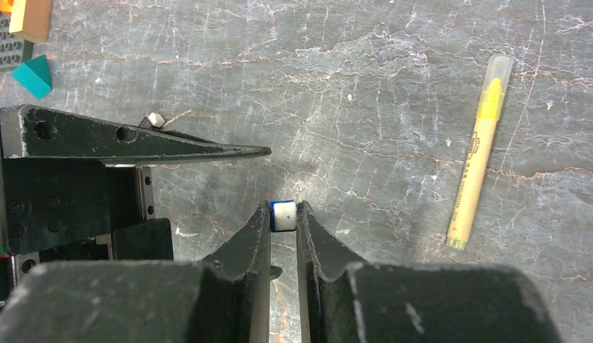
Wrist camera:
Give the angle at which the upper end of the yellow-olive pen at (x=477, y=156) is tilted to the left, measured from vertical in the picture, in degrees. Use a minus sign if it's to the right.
-14
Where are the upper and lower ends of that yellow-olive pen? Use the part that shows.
(x=501, y=55) and (x=455, y=248)
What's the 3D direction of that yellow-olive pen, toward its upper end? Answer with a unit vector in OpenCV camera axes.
[0.25, -0.97, 0.02]
